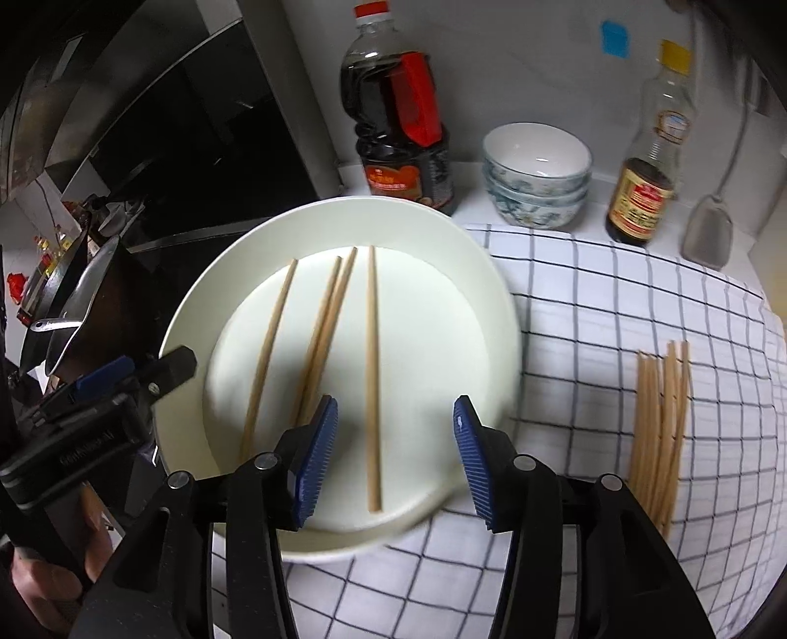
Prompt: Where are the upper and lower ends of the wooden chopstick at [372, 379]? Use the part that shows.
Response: [373, 246] and [374, 512]

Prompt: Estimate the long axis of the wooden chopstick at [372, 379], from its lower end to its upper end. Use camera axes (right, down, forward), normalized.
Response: x=-0.03, y=-0.84, z=0.54

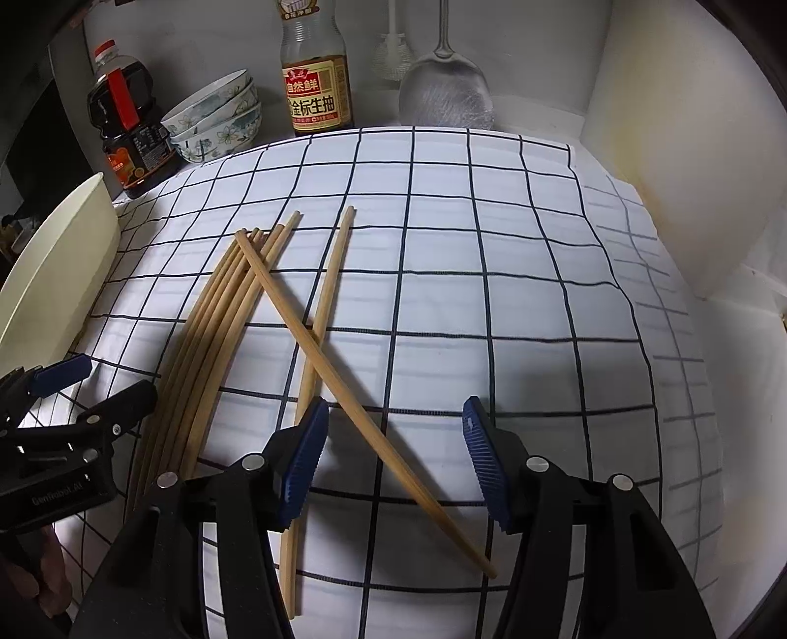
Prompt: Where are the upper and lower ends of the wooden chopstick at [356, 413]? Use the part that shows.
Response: [238, 231] and [495, 576]

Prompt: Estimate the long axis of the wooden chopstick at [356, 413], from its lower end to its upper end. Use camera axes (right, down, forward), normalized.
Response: x=-0.61, y=-0.67, z=0.43

